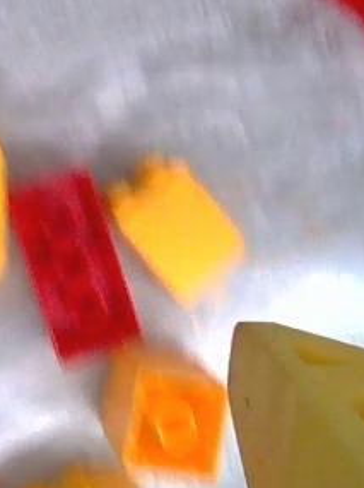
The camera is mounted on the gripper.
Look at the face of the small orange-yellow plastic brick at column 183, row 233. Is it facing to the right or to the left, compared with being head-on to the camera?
Right.
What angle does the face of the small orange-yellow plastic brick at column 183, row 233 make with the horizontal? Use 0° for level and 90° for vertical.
1°.
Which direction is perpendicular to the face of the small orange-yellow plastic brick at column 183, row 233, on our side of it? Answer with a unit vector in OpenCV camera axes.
(0.31, 0.13, -0.94)
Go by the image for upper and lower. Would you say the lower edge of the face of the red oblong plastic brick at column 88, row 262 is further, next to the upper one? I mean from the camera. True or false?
True.
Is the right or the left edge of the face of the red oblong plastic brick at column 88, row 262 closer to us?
Left.
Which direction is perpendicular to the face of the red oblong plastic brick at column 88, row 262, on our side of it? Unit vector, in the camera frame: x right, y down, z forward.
(0.29, 0.13, -0.95)
